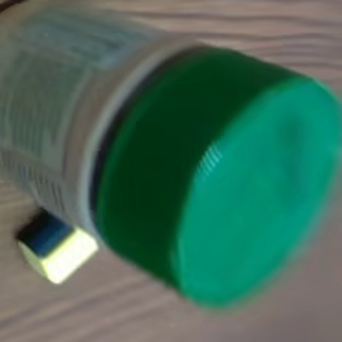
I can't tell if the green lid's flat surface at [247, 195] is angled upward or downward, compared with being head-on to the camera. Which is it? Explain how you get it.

Normal (right, down, forward): x=0.79, y=0.40, z=-0.46
Result: down

